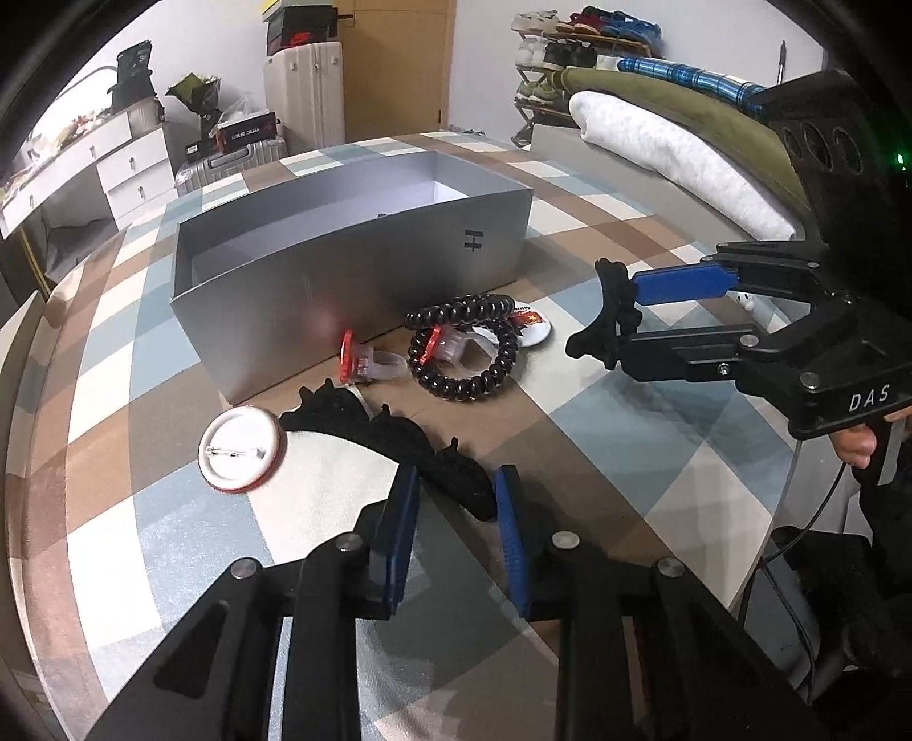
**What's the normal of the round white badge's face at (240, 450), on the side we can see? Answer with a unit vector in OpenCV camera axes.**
(0.05, -0.66, -0.75)

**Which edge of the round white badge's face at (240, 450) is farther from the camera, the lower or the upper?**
upper

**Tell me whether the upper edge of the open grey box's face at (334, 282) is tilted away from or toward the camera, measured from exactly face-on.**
toward

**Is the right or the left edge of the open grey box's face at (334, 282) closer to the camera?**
left

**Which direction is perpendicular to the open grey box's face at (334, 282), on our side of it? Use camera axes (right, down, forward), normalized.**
(0.56, 0.64, -0.52)

